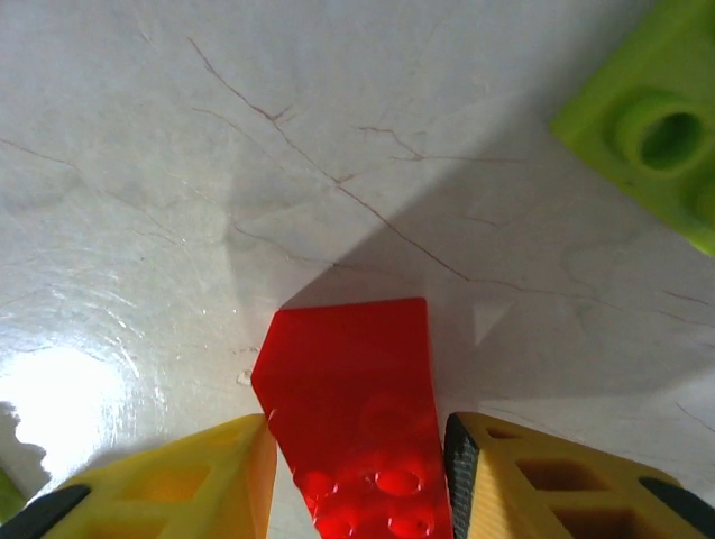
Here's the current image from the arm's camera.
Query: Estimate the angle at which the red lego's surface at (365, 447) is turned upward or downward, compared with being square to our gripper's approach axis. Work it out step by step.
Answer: Normal (right, down, forward): x=-0.11, y=0.48, z=-0.87
Fingers: x=0.00, y=-0.44, z=0.90
Result: down by 3 degrees
